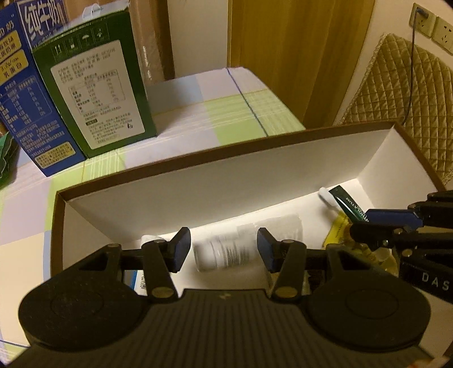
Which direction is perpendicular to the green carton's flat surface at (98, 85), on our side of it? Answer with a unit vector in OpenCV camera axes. [0.37, 0.78, -0.50]
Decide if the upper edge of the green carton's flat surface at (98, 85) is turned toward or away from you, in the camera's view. Toward.
